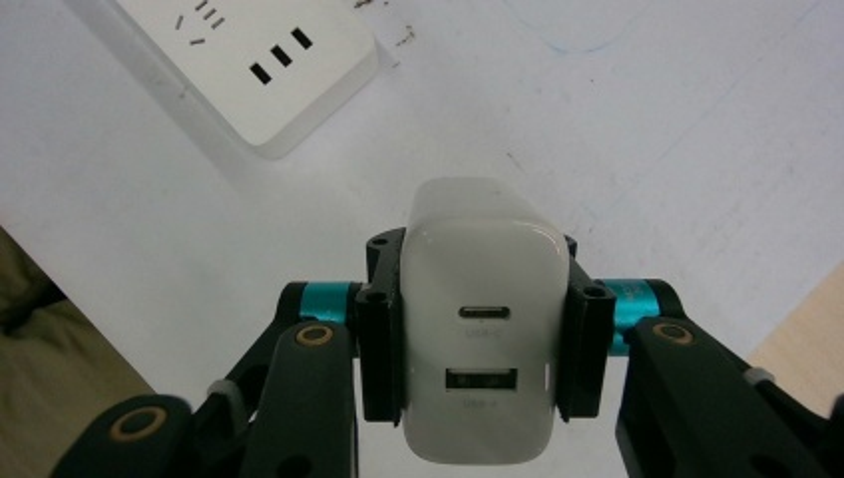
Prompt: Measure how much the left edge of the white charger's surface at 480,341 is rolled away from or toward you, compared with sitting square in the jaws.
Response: Away from me by 2°.

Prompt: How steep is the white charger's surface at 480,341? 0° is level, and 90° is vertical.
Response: 17°.

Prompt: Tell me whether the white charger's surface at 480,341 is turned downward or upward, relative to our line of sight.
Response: Downward.

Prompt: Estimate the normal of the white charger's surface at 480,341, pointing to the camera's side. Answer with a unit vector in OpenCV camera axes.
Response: x=-0.03, y=0.26, z=-0.97

